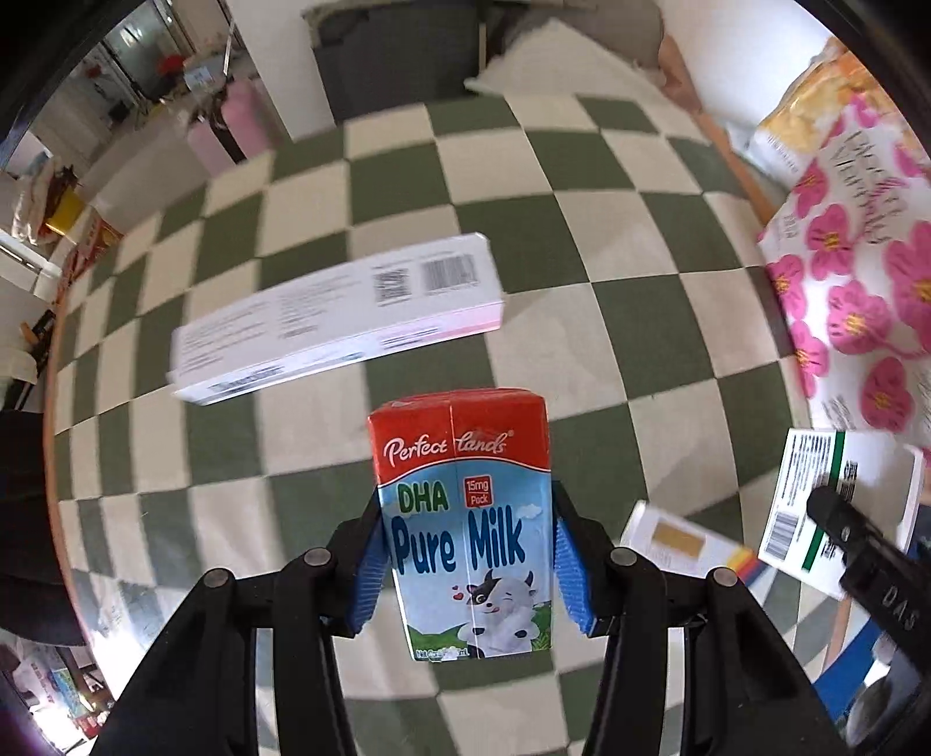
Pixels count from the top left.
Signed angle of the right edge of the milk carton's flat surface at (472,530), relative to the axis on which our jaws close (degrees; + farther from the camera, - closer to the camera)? 1
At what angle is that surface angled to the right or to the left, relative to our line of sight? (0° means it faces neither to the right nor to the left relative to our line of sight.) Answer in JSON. {"direction": "right", "degrees": 3}
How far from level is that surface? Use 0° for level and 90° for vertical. 9 degrees
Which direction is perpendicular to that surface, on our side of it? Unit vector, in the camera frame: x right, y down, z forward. [0.02, -0.10, -1.00]
